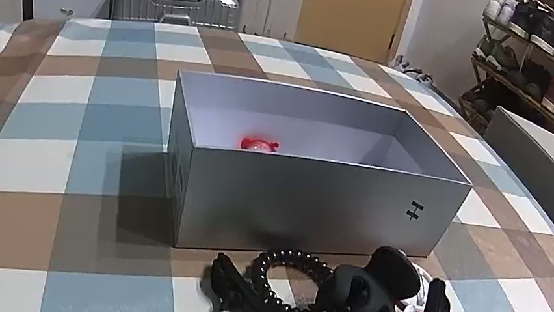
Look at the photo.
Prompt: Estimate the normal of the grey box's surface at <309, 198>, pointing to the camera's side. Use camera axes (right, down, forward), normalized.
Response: [0.25, 0.54, -0.80]

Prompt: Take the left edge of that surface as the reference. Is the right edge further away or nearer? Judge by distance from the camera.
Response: further away

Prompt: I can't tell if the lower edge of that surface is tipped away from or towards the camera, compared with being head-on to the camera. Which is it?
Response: away from the camera

